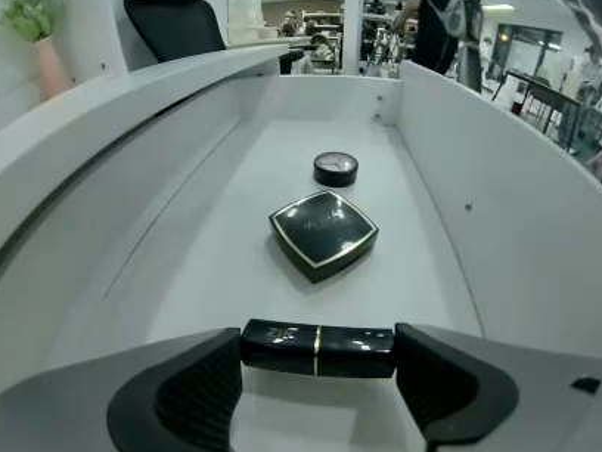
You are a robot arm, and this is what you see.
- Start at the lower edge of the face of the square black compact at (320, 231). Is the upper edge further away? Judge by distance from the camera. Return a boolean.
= True
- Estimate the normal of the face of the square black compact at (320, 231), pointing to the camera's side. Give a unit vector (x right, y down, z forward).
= (-0.04, -0.67, -0.74)
